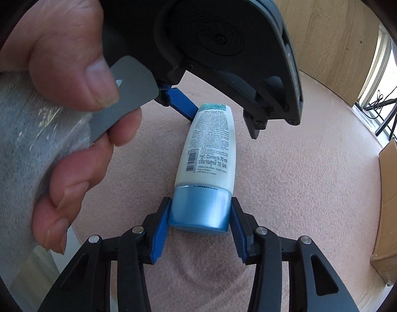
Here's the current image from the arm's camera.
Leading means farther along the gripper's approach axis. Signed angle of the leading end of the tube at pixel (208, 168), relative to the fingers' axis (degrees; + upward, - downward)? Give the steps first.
Ends: upper (217, 103); lower (197, 232)
Axis, lower to upper (right, down, forward): [0.16, -0.80, 0.58]
Fingers: [0.00, -0.22, 0.98]
Result: 41
